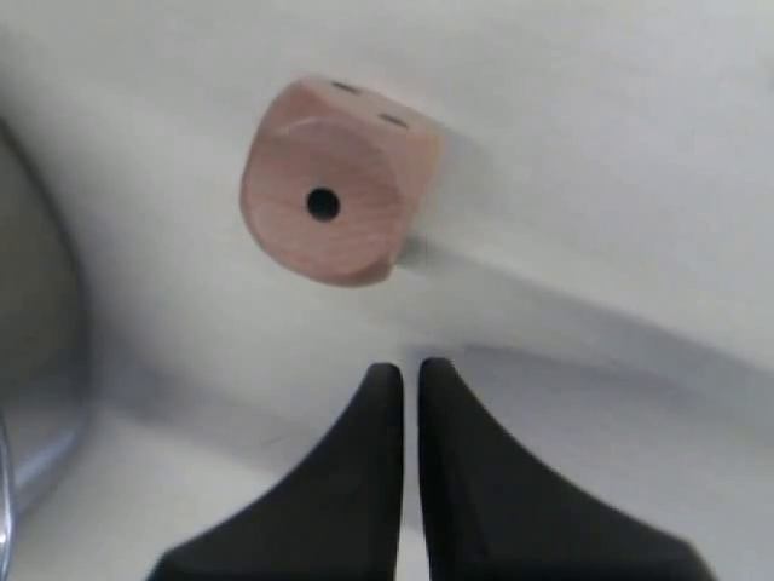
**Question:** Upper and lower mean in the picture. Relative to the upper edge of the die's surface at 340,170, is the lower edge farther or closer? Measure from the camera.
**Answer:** Farther.

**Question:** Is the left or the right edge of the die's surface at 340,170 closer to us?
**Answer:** Right.

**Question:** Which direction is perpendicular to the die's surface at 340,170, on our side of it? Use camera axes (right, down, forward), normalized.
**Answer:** [-0.17, 0.38, -0.91]

